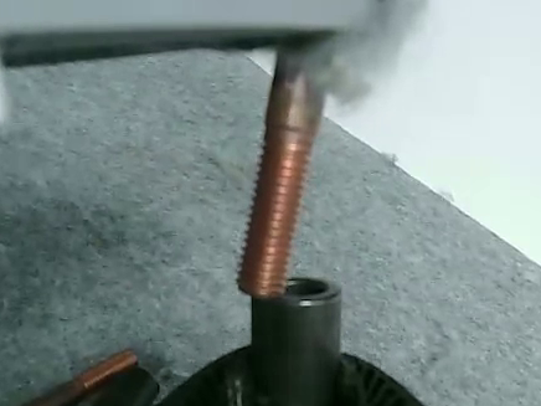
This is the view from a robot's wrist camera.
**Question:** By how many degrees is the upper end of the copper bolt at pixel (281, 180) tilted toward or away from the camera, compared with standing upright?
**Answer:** away by 17°

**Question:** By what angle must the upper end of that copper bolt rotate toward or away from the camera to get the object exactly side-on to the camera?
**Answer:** turn it away from the camera by 13°

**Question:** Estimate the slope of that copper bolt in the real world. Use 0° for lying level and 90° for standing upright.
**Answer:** 71°

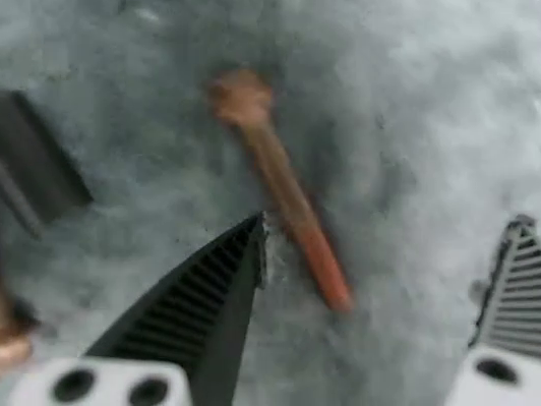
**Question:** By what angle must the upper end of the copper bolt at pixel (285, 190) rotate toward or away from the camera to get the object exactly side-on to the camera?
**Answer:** turn it away from the camera by 11°

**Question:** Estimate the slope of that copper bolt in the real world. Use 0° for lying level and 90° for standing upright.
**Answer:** 0°

